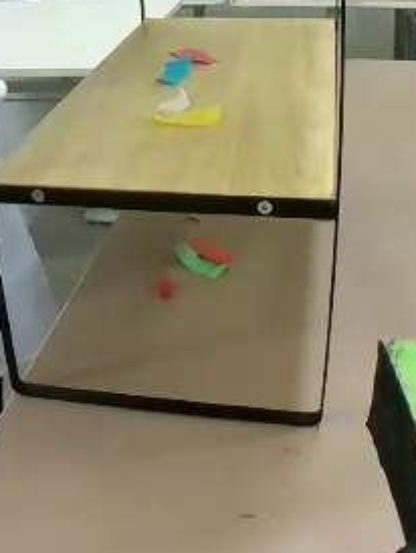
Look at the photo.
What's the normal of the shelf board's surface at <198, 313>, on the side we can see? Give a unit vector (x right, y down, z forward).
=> x=-0.03, y=-0.84, z=-0.54
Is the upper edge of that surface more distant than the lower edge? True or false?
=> true
